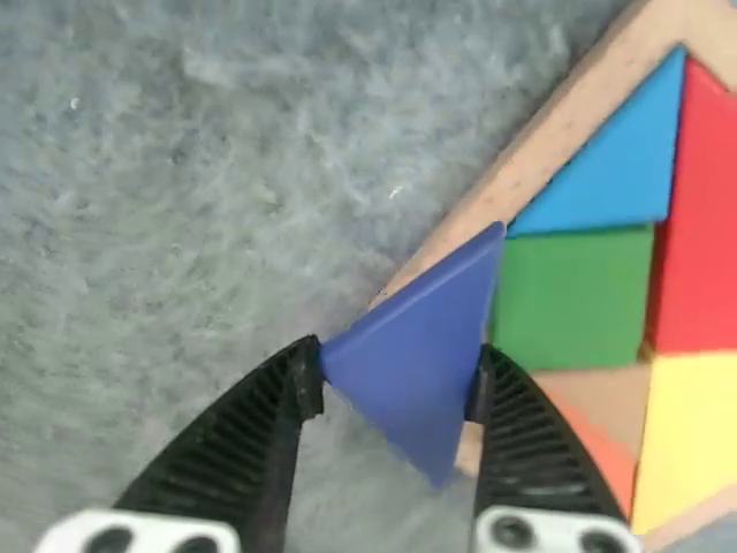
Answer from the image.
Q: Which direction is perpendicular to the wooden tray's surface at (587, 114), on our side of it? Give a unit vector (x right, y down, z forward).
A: (-0.08, 0.43, -0.90)
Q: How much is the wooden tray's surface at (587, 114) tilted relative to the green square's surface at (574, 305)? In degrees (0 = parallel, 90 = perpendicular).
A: 2°
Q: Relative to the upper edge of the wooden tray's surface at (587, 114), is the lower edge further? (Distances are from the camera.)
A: yes
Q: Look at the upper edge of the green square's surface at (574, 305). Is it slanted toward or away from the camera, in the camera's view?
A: toward
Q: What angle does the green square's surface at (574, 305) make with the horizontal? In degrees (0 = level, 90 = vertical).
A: 1°
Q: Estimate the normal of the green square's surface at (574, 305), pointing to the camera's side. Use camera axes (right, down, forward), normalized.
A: (-0.05, 0.46, -0.89)
